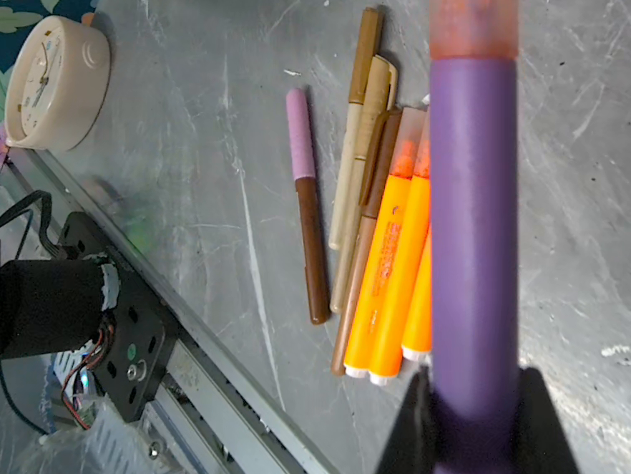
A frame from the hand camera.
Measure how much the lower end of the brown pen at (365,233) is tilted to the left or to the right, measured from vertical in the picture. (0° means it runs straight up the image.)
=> left by 12 deg
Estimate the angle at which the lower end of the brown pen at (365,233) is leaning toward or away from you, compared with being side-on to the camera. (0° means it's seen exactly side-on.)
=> away by 10 deg
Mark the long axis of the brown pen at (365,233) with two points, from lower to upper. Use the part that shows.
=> (336,375) and (390,107)
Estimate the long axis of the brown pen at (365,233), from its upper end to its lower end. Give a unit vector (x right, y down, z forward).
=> (-0.18, 0.96, 0.19)
